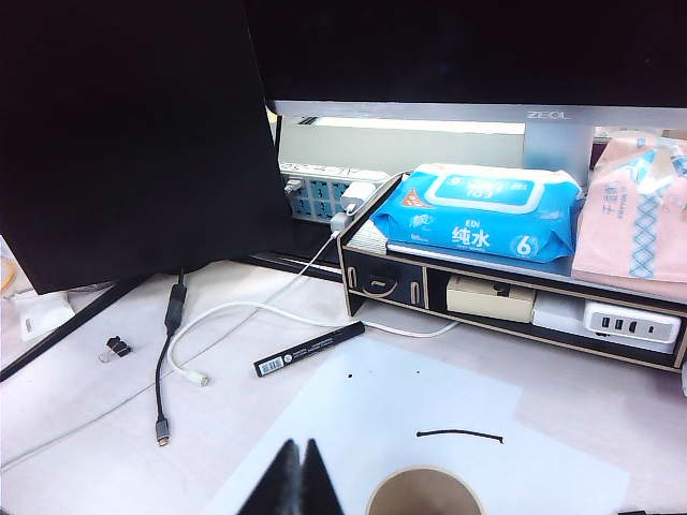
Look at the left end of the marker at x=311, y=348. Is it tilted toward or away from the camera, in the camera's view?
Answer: Toward.
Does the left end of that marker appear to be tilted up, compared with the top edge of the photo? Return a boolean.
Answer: False
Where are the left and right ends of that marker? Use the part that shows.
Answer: x=256, y=371 and x=364, y=325
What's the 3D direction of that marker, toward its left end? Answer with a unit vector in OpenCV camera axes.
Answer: x=-0.89, y=0.32, z=-0.34
